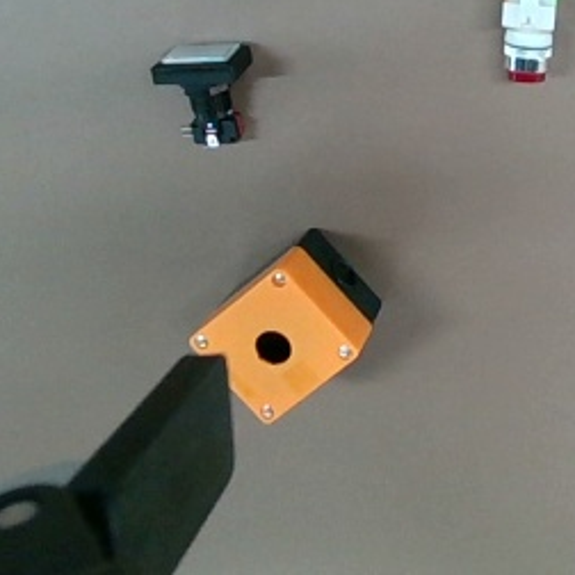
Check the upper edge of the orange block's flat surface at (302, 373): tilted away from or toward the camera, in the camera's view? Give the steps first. Normal (right, down, forward): (-0.30, 0.45, -0.84)
Result: toward
